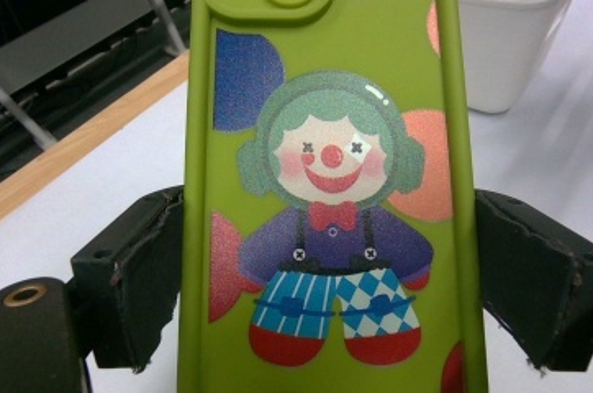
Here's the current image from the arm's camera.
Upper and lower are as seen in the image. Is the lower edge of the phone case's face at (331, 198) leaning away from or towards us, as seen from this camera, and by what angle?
towards us by 8°
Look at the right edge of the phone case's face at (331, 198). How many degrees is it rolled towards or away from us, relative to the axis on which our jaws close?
away from us by 1°
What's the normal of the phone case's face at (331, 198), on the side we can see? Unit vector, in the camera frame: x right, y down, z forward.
[0.02, -0.14, -0.99]
